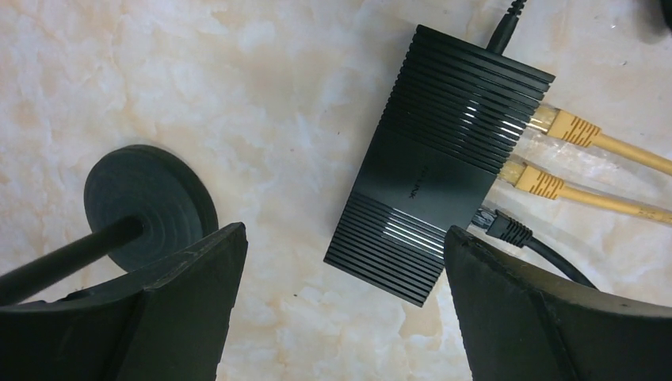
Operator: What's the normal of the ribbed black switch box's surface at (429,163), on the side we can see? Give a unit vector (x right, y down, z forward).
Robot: x=-0.26, y=0.31, z=-0.91
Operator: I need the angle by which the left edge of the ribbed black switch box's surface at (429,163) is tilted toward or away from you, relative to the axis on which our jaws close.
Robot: 14° away
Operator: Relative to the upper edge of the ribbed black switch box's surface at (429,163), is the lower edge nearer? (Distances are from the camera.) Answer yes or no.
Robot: No
